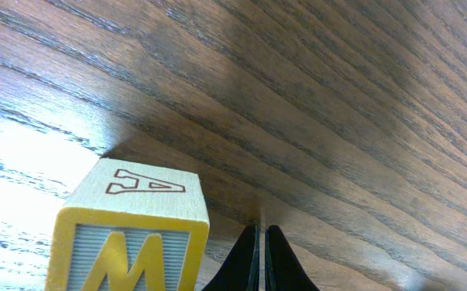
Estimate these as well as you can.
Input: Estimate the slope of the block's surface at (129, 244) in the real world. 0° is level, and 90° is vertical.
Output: 4 degrees
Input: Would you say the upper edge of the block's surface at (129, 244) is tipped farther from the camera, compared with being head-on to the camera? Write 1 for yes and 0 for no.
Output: 0
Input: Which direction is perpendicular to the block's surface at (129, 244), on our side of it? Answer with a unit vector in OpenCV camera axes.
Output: (0.16, 0.23, -0.96)
